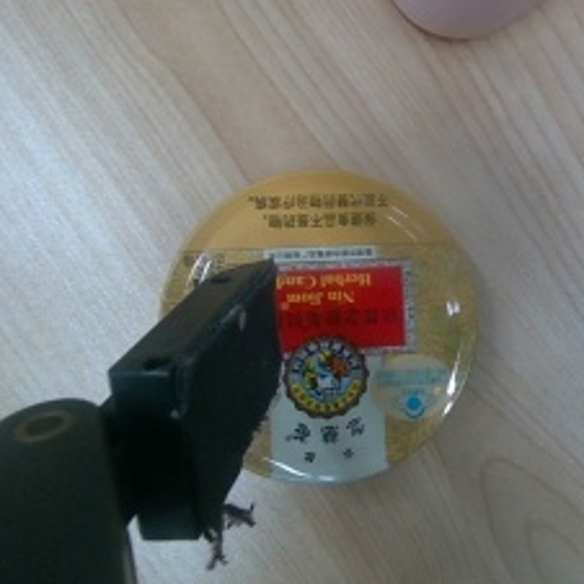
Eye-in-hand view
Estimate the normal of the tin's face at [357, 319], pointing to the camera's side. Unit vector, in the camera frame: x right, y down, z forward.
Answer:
(-0.07, -0.05, -1.00)
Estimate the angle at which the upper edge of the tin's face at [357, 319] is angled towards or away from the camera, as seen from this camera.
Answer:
0°.
